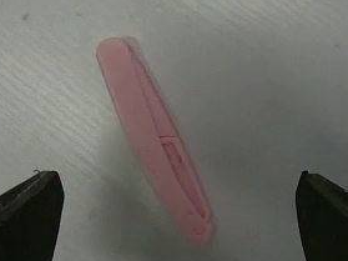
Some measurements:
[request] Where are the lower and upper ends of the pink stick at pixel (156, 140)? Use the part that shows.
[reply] (203, 245) and (110, 37)
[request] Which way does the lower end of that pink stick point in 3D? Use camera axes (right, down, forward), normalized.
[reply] [0.41, 0.91, 0.09]
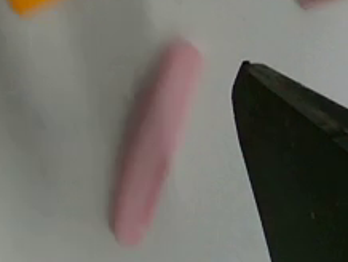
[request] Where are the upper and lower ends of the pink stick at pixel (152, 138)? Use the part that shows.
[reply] (182, 39) and (120, 242)
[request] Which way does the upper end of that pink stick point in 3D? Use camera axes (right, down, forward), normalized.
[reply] [0.29, -0.88, -0.39]
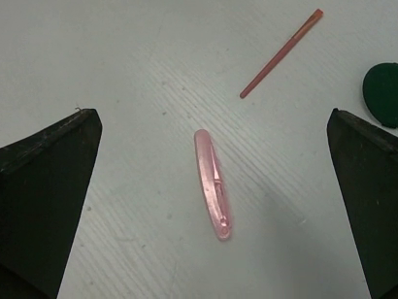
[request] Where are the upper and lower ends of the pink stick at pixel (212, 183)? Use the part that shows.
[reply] (199, 129) and (225, 240)
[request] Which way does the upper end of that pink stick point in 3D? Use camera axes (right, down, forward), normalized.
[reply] [-0.22, -0.96, 0.19]
